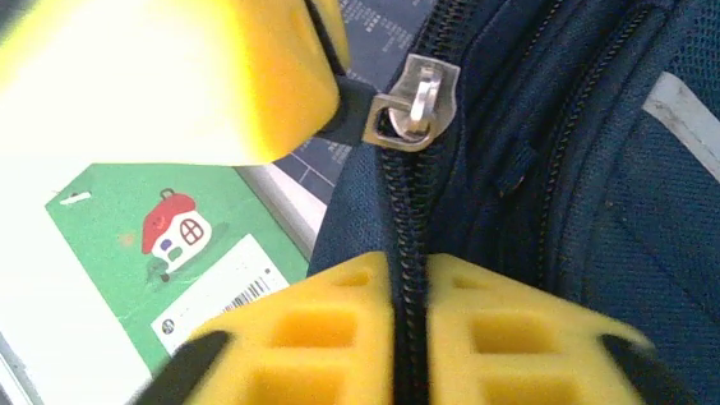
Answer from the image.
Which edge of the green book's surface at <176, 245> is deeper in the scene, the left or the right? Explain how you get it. Normal (right, down, forward): (-0.23, -0.04, -0.97)
Result: the left edge
